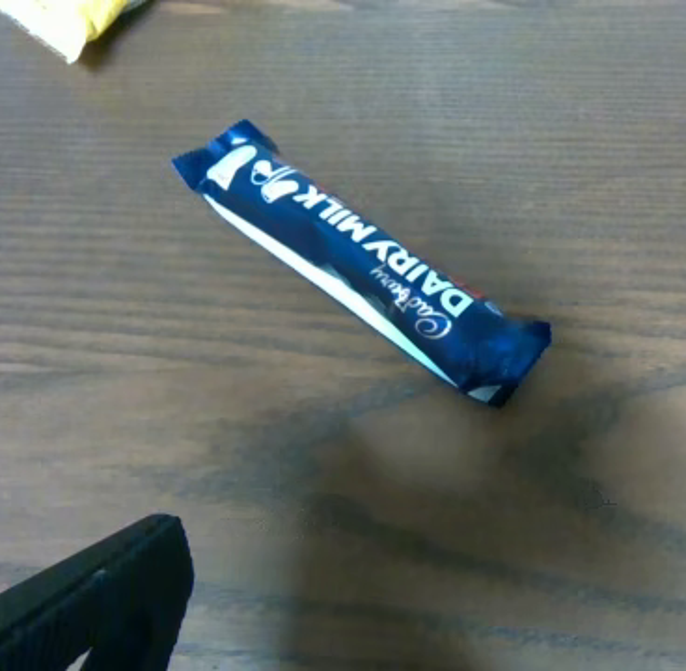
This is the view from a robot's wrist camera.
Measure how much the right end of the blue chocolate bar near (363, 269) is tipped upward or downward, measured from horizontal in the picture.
36° down
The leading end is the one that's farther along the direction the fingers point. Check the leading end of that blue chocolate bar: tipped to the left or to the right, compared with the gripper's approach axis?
left
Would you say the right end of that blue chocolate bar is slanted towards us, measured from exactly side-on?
yes
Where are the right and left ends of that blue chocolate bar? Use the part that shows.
(519, 384) and (187, 140)
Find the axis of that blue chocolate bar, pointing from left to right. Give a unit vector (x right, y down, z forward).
[0.72, 0.57, -0.39]
